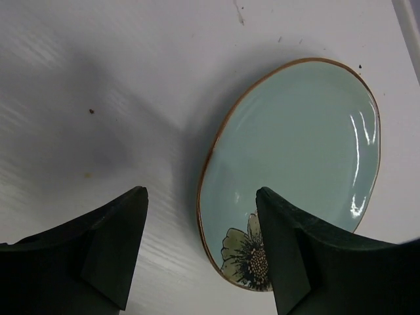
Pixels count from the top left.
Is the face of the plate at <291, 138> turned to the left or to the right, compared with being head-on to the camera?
Right

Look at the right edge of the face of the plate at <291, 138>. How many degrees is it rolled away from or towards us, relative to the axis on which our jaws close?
Away by 26°

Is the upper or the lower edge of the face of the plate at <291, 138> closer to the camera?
Upper

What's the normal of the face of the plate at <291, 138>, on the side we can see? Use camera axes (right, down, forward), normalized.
x=0.42, y=0.23, z=-0.87

